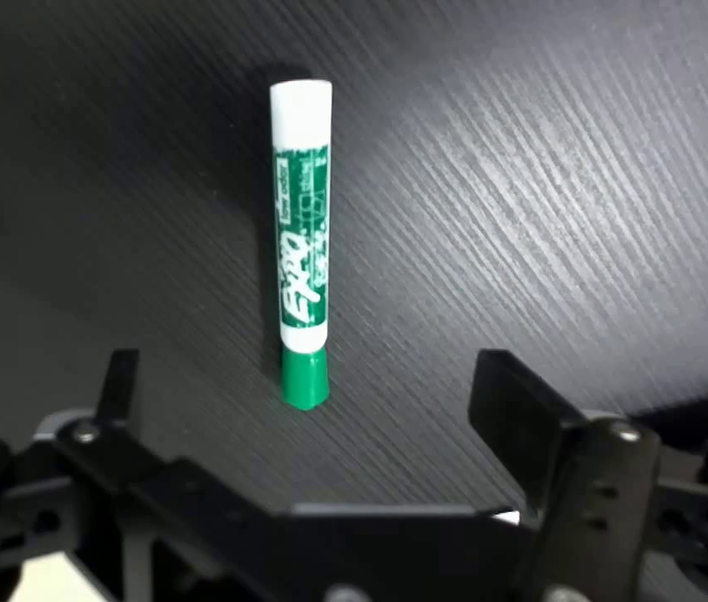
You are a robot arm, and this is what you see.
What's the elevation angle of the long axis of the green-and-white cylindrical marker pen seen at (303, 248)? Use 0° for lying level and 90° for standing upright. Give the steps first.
Ends: lower (302, 409); upper (304, 80)
Axis, upper to lower (right, down, forward): x=-0.04, y=0.88, z=0.48
Up: x=0.24, y=0.46, z=-0.85
Result: 1 deg

